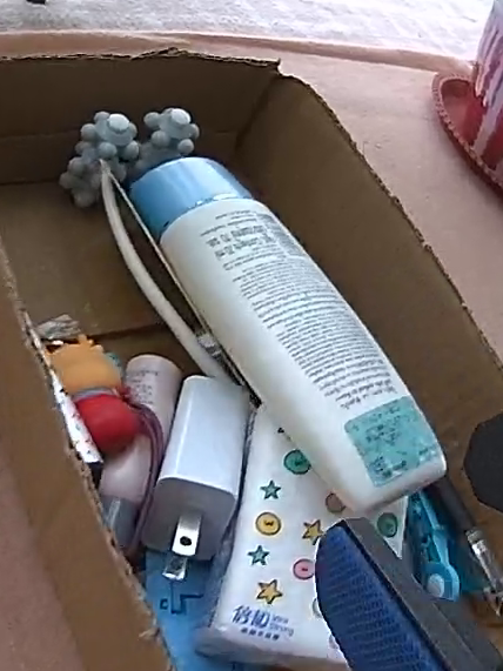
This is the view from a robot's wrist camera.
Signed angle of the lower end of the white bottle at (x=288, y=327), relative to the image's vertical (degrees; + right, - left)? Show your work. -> Ends: lower (x=407, y=500); upper (x=159, y=160)
Result: 36
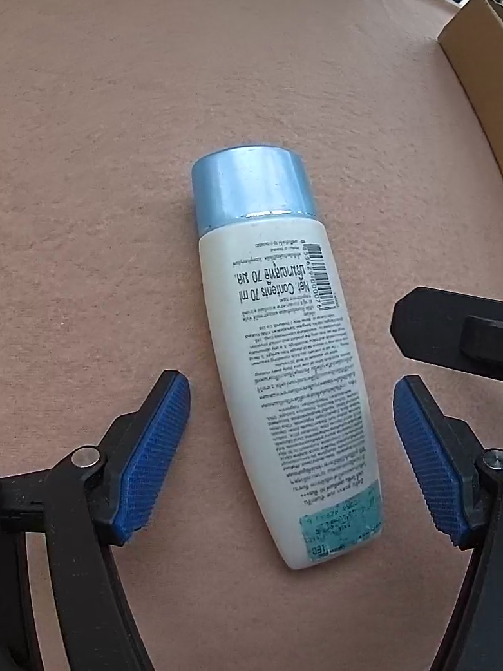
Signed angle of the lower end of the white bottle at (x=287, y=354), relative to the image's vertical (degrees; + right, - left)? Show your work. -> Ends: lower (x=335, y=560); upper (x=243, y=145)
Result: 13
